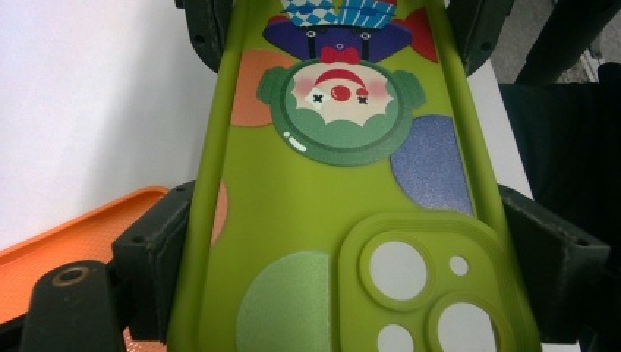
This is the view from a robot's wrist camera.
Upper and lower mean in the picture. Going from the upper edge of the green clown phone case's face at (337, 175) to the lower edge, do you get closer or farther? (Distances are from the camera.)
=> Closer.
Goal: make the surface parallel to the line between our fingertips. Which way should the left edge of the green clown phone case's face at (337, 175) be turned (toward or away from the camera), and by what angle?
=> 0 deg.
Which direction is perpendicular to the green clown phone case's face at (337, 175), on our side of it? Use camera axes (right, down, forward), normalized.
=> x=-0.01, y=-0.44, z=-0.90
